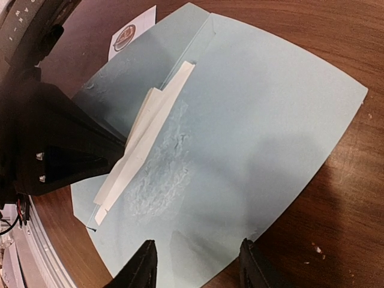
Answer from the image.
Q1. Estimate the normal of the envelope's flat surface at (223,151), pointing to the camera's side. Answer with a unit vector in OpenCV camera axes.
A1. (-0.52, -0.13, -0.84)

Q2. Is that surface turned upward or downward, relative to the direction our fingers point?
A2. upward

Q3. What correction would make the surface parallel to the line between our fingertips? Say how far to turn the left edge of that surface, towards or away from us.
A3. turn it towards us by 30°

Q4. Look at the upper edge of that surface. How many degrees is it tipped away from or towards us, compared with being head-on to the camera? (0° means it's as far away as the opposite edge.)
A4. away from us by 6°

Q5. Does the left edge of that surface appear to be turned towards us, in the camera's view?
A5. no

